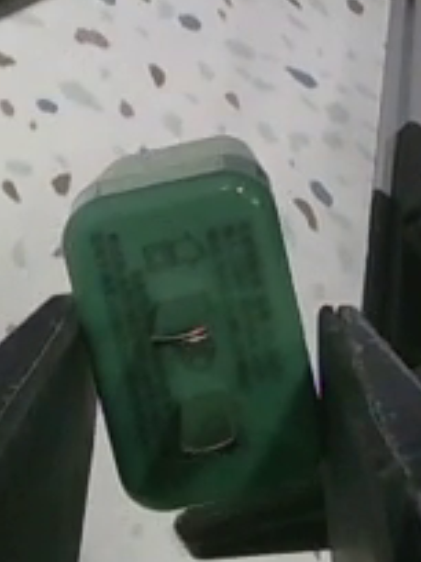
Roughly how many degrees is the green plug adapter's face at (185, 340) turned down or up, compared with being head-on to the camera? 16° down
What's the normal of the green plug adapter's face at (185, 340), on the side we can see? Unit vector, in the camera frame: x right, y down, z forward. [-0.01, 0.22, -0.97]
